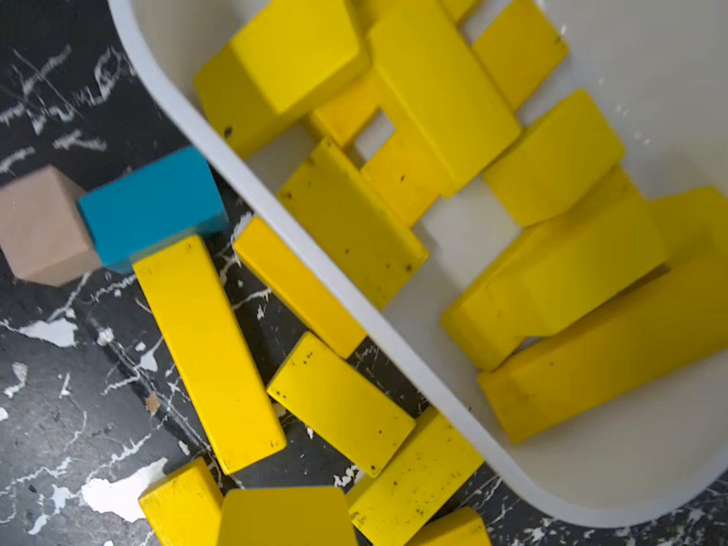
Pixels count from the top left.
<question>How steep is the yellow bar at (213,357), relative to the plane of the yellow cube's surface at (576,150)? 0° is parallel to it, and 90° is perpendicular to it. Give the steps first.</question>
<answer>Ends: lower (255,463); upper (169,246)
Axis, upper to lower (right, down, forward): (0.36, 0.93, -0.02)
Other normal: (0.22, -0.09, -0.97)
Result: 1°</answer>
